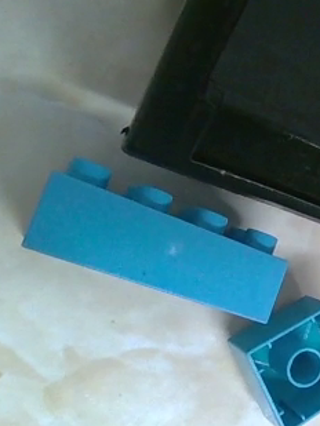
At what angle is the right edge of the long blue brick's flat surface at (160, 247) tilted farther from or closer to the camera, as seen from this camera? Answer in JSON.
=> {"direction": "farther", "degrees": 11}
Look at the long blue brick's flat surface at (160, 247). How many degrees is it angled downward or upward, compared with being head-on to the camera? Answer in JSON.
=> {"direction": "down", "degrees": 4}
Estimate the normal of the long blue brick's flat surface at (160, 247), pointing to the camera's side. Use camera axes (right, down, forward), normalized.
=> (0.19, 0.01, -0.98)
